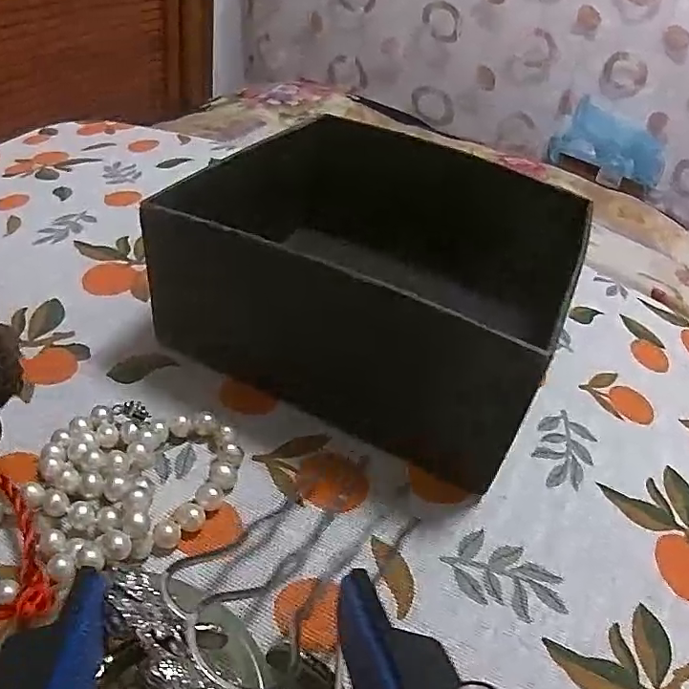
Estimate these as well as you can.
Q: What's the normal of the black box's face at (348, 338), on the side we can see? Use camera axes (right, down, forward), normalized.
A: x=-0.43, y=0.51, z=-0.75
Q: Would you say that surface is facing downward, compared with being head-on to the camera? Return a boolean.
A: true
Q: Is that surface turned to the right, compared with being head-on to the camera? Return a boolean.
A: false
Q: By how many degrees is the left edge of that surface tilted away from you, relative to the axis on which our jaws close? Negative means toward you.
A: 34
